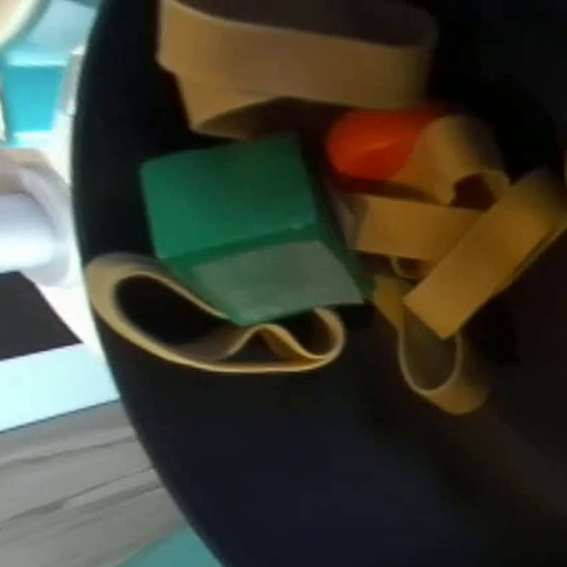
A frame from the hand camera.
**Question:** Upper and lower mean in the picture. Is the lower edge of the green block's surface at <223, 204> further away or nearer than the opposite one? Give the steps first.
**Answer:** Normal (right, down, forward): [-0.44, -0.24, -0.86]
Result: Nearer

